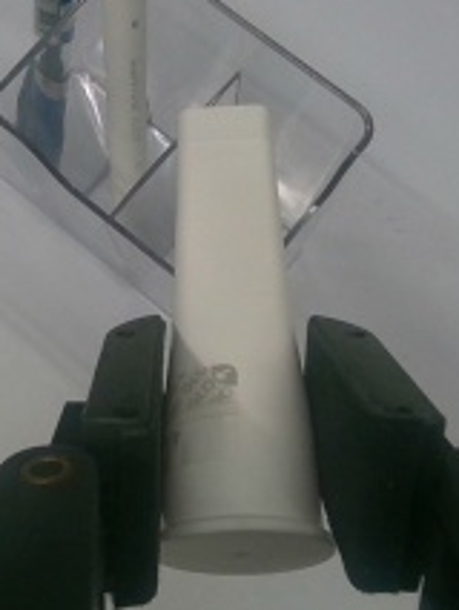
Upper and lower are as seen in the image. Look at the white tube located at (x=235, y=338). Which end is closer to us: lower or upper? The lower end
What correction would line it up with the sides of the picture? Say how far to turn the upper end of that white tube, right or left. Turn it 3 degrees right
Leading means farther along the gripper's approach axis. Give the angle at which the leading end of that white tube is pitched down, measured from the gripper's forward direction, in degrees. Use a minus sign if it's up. -40
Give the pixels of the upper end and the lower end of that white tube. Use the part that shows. (x=222, y=107) and (x=248, y=573)
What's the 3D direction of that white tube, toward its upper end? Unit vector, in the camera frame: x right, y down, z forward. (-0.05, -0.82, 0.57)
